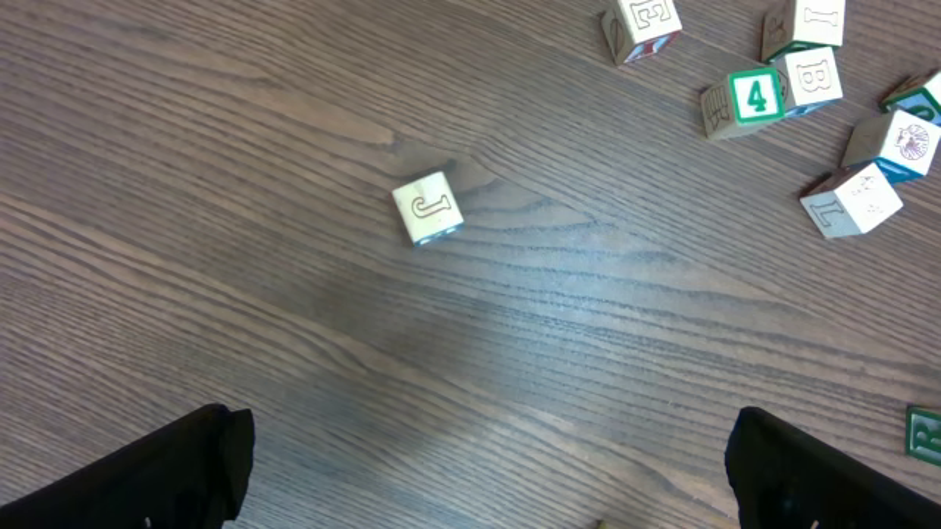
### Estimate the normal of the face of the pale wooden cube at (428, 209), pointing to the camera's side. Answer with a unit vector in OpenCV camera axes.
[0.02, -0.05, -1.00]

